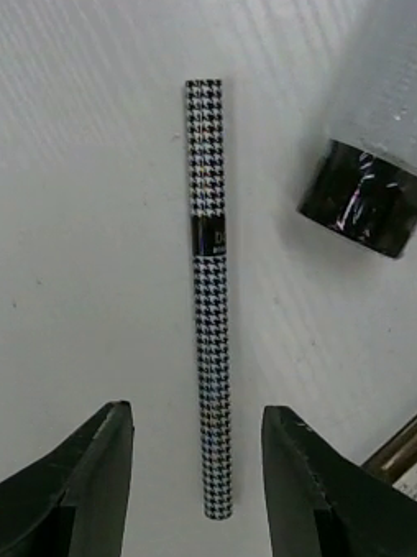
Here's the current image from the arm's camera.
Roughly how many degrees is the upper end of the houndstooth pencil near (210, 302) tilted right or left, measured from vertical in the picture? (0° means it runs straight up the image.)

left by 2°

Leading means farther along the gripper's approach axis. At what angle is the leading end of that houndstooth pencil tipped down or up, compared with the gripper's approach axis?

up by 60°

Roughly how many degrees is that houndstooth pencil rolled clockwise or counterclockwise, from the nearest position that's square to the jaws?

counterclockwise by 2°

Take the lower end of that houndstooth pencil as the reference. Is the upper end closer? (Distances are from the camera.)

yes

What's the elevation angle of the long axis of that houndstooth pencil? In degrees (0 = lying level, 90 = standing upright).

1°

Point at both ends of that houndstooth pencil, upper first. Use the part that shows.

(201, 80) and (219, 518)

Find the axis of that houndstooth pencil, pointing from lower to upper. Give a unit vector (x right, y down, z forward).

(-0.04, -0.97, -0.25)

